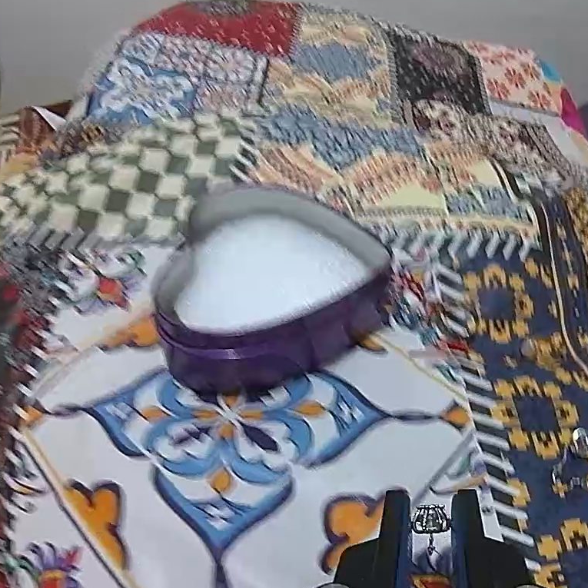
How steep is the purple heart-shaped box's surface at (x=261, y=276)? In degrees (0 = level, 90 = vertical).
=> 8 deg
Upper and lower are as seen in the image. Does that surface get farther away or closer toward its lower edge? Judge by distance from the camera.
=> closer
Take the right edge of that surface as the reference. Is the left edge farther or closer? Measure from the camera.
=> farther
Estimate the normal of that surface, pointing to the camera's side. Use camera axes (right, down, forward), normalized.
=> x=-0.08, y=-0.71, z=-0.70
